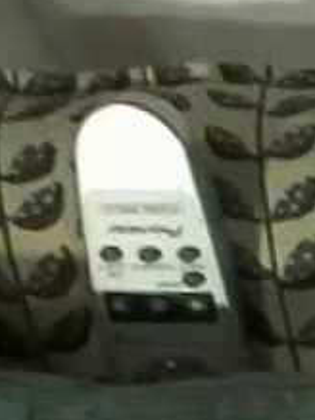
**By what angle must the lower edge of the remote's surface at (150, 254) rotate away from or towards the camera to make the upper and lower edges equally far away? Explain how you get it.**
Normal (right, down, forward): (-0.27, 0.26, -0.93)
Result: turn it 18 degrees towards the camera

